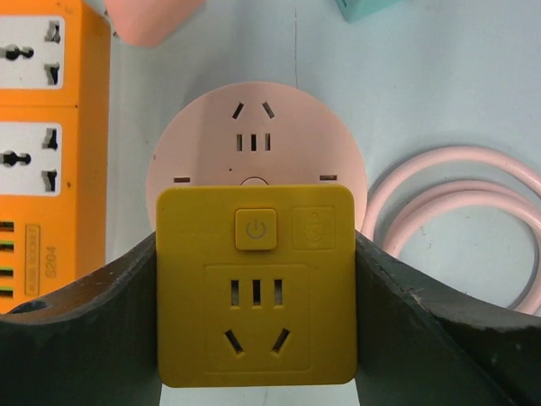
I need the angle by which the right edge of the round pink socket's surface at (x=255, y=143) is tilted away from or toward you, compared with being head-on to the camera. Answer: toward by 4°
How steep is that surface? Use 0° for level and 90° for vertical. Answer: 4°
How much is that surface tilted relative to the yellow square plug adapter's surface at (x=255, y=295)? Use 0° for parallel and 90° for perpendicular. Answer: 5°
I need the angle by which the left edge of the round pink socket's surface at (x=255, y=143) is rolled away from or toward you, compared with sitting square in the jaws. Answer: away by 4°
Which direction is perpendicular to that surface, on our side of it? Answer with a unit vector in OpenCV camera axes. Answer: [-0.04, -0.02, -1.00]
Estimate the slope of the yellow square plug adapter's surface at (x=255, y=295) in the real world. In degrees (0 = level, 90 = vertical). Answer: 7°
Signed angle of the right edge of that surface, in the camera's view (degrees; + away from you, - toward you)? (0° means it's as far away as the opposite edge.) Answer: 0
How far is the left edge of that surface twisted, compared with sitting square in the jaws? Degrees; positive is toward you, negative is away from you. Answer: 0
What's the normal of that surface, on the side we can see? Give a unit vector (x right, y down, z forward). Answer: [0.03, -0.06, -1.00]
